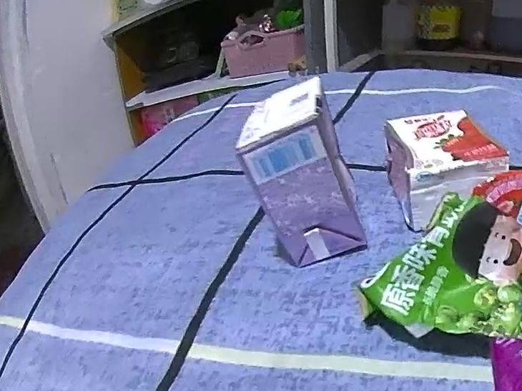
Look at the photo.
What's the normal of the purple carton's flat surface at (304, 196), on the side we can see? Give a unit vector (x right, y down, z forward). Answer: (-0.03, 0.53, -0.85)
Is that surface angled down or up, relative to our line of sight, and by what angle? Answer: 32° down
